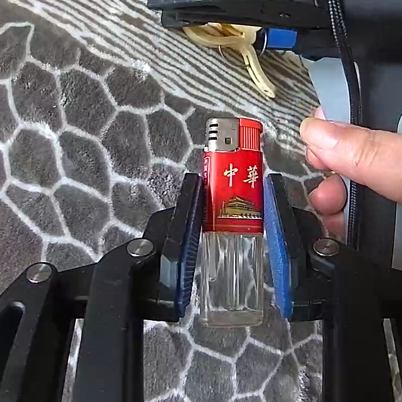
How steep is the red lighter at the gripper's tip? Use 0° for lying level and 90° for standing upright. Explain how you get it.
Ends: upper column 233, row 117; lower column 234, row 326
Axis, lower to upper (right, down, forward): (0.01, -1.00, 0.02)
Up: (0.49, -0.21, -0.84)
Result: 12°
